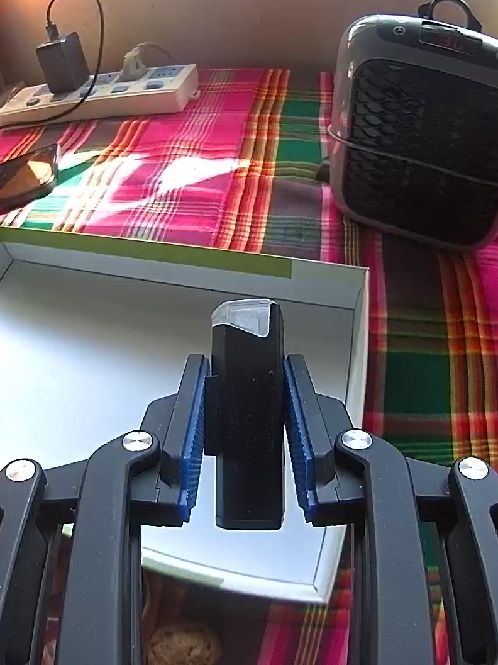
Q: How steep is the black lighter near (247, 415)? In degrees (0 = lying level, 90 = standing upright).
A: 24°.
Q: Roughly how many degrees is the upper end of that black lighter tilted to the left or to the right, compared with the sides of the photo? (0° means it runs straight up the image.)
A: To the left by 3°.
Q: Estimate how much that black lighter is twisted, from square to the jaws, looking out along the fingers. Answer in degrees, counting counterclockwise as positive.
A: 3
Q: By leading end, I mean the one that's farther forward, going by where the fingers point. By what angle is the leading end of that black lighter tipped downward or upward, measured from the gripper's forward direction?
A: Upward by 60°.
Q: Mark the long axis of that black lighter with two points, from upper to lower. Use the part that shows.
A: (242, 299) and (252, 530)
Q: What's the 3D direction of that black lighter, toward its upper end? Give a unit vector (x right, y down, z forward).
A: (-0.05, -0.99, 0.10)
